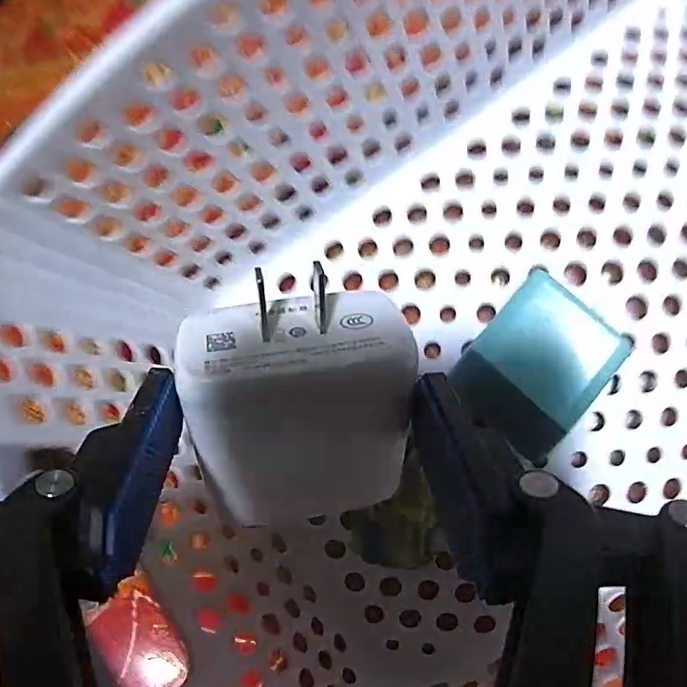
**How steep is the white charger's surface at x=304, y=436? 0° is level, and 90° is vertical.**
52°

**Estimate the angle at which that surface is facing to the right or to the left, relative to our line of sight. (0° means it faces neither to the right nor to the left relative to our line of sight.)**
to the right by 10°

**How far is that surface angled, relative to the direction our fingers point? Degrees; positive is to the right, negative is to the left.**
6

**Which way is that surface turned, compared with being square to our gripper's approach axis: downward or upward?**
downward

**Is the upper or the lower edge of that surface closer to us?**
the upper edge

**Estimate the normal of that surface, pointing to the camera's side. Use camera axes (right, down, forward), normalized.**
(0.18, 0.59, -0.79)

